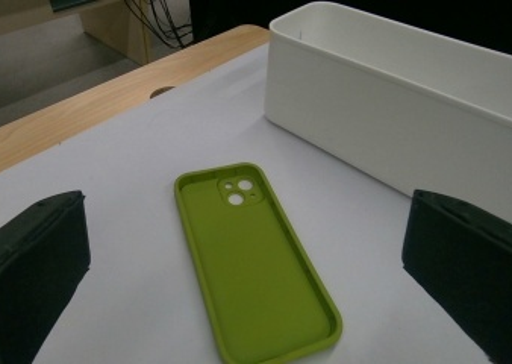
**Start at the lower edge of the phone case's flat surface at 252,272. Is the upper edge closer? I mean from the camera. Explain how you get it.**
Normal (right, down, forward): [0.11, -0.67, -0.73]
Result: nope

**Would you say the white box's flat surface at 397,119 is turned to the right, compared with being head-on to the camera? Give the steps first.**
Normal (right, down, forward): [-0.62, 0.55, -0.56]
Result: nope

